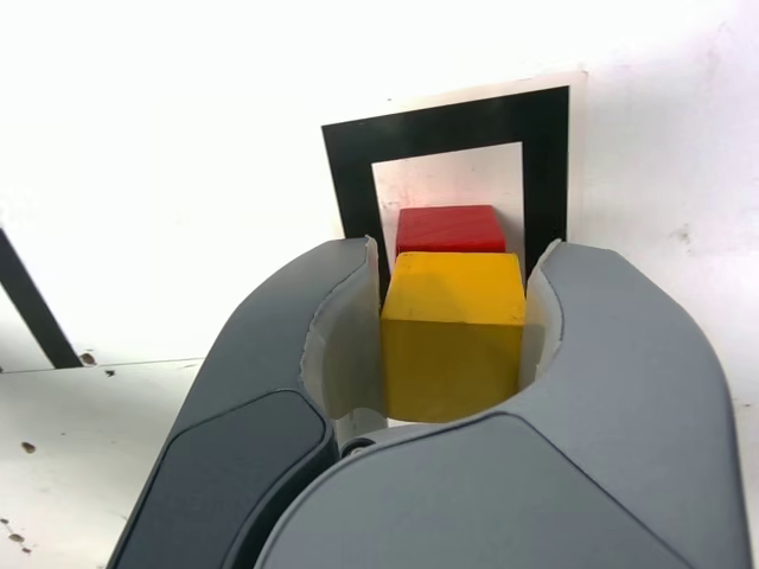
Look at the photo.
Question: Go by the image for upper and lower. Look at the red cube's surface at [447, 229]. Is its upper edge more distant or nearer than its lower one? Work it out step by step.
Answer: Normal (right, down, forward): [-0.07, -0.91, -0.42]
Result: more distant

